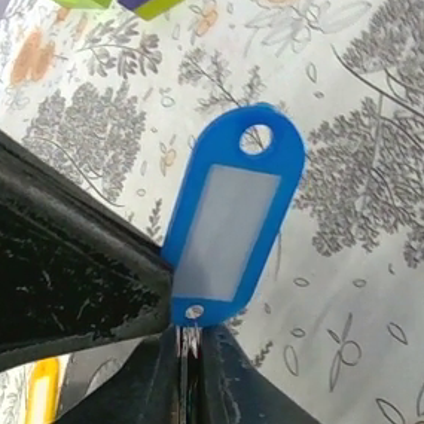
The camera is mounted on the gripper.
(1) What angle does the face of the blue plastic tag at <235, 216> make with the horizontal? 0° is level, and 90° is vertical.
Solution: 78 degrees
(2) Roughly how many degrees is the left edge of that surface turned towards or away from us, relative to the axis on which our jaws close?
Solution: 10 degrees towards us
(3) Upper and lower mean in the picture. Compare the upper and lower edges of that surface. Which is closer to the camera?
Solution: The upper edge
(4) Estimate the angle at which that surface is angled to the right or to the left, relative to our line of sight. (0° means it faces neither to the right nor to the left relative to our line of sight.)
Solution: 15 degrees to the right
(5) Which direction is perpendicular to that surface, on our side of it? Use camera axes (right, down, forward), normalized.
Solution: (0.20, 0.48, -0.86)
